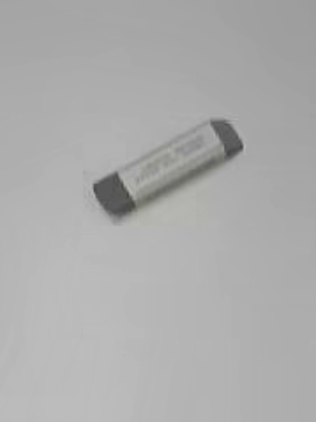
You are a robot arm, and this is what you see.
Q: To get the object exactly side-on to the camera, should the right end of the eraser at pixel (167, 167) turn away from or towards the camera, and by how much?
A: turn it towards the camera by 6 deg
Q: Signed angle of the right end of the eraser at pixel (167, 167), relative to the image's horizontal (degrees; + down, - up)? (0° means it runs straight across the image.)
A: -28
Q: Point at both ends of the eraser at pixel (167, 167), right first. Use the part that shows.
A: (236, 130) and (100, 202)
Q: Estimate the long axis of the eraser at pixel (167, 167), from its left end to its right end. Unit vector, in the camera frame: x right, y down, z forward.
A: (0.89, -0.46, 0.06)
